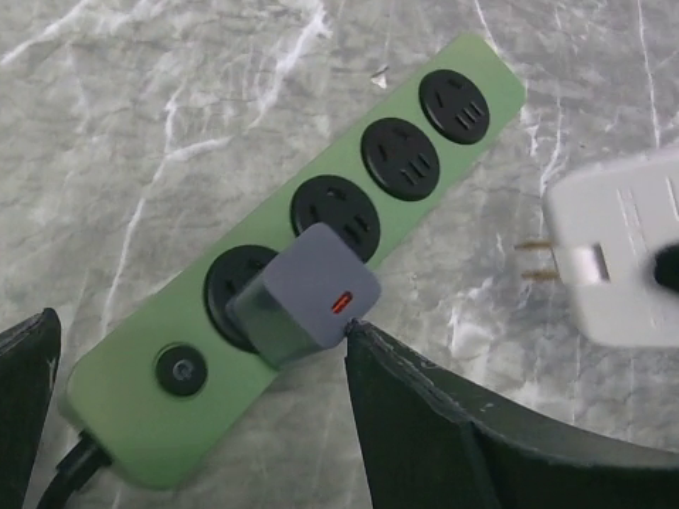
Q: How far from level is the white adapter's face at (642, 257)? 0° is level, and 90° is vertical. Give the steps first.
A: Normal (right, down, forward): (-0.56, 0.31, -0.77)
Up: (0.50, -0.31, -0.81)
Result: 76 deg
